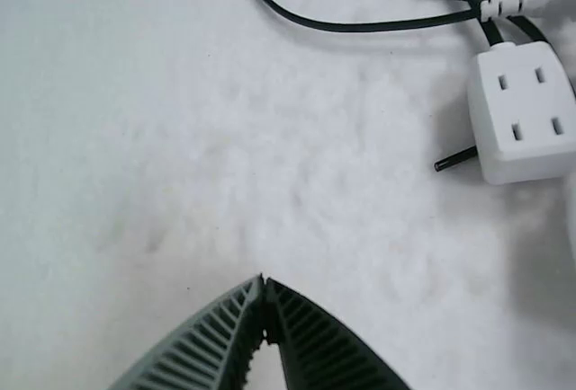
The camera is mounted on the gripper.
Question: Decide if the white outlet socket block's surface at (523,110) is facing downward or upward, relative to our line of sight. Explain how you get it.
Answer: Normal (right, down, forward): x=-0.28, y=-0.39, z=-0.88
Result: Up.

